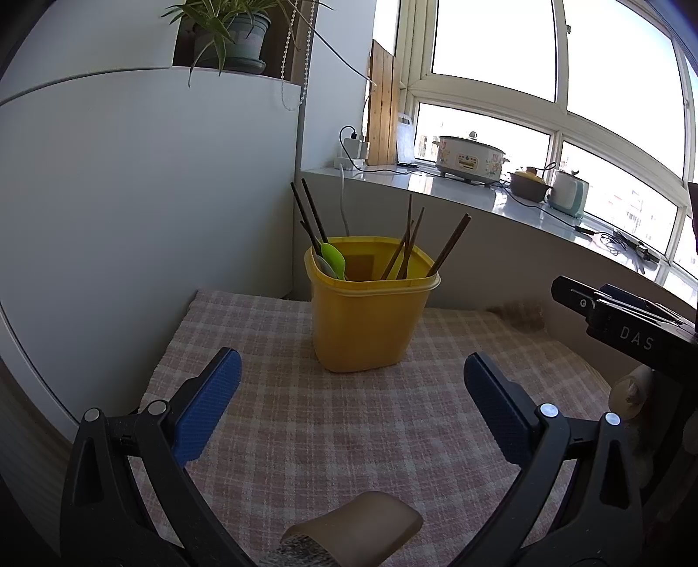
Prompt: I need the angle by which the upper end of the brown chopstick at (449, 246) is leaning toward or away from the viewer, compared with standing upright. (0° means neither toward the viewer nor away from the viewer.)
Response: Toward by 5 degrees.

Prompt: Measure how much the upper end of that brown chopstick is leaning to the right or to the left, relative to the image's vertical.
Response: Right by 33 degrees.

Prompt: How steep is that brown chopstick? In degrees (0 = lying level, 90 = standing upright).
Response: 73 degrees.

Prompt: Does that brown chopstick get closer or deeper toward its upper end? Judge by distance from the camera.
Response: Closer.

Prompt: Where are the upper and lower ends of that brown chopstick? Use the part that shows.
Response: (469, 214) and (428, 278)

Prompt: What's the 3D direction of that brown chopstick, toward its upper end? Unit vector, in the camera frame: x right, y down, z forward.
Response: [0.32, -0.70, -0.64]

